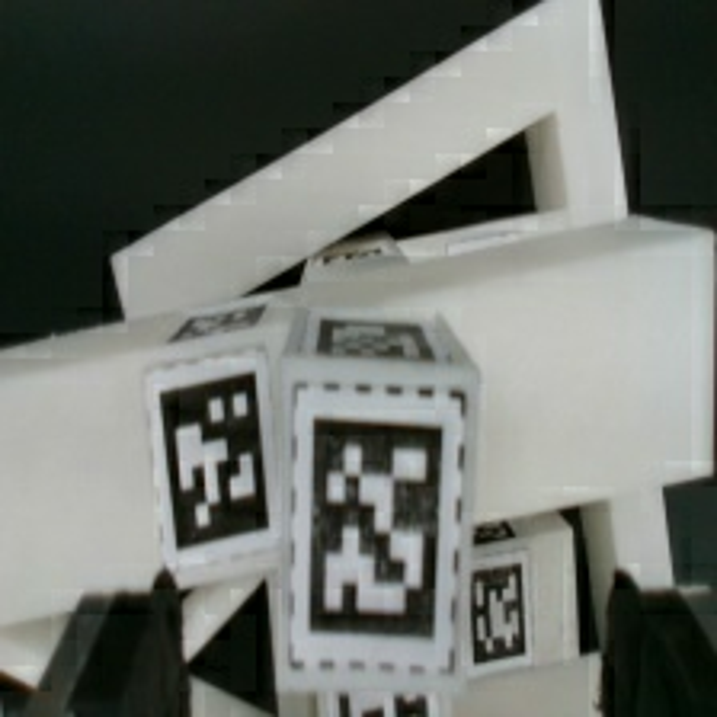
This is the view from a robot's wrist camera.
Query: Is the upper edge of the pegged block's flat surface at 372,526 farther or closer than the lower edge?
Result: closer
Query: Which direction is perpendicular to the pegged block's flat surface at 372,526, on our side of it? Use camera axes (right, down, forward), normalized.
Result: [-0.02, 0.18, -0.98]
